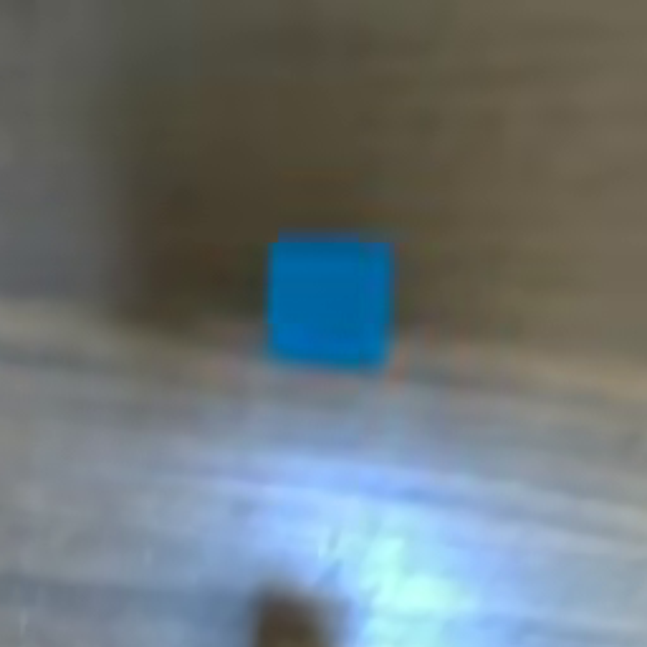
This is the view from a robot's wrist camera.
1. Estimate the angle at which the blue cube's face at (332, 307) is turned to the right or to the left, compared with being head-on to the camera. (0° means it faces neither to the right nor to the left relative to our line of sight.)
4 deg left
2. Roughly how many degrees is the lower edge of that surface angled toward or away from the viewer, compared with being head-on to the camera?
1 deg away
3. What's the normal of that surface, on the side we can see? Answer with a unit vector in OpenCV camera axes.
[-0.08, 0.04, -1.00]
